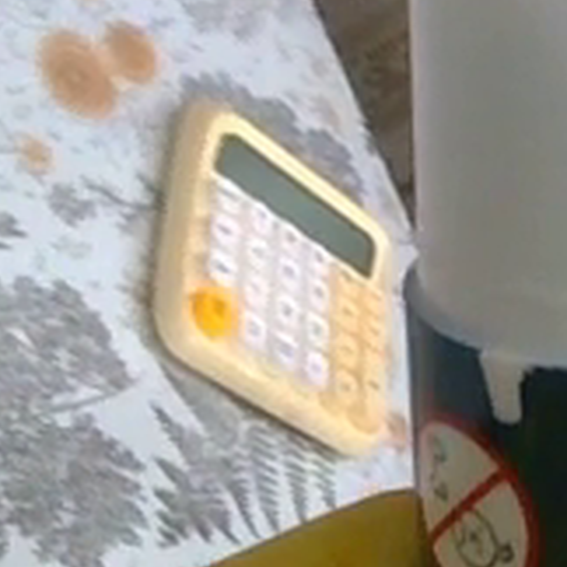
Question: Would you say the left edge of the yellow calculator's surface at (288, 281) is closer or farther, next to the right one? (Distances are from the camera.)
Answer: closer

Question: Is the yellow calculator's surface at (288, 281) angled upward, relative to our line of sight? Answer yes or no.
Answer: yes

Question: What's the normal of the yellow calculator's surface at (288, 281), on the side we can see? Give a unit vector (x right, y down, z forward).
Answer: (0.74, -0.39, -0.55)

